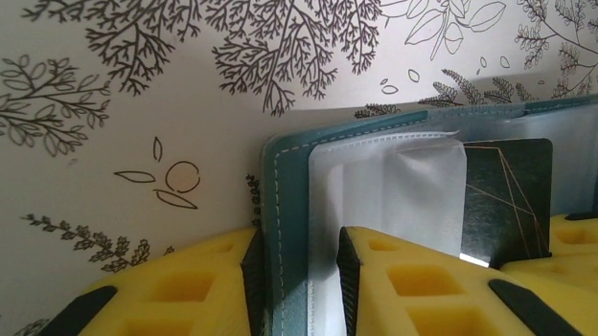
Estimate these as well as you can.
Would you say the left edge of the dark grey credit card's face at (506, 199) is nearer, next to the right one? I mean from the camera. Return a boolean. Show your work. Normal (right, down, forward): (0.19, 0.25, -0.95)
Result: True
